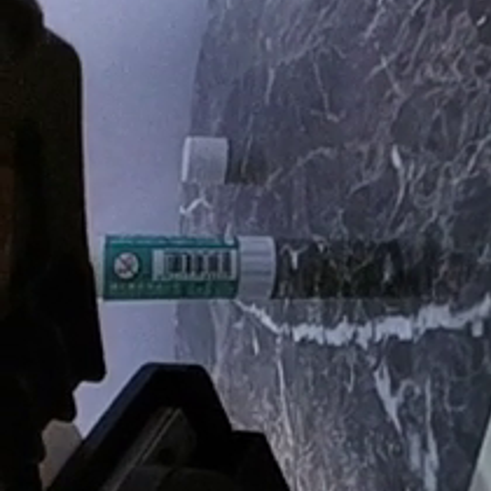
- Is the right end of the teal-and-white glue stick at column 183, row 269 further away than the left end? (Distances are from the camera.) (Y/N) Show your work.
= Ends: right column 274, row 269; left column 91, row 270
Axis, left to right (right, down, forward): x=0.97, y=0.03, z=0.22
Result: Y
